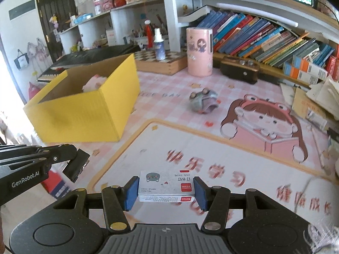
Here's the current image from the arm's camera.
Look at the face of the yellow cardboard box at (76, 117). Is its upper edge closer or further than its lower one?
closer
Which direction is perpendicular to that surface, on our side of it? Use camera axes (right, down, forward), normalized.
x=-0.05, y=0.67, z=-0.74
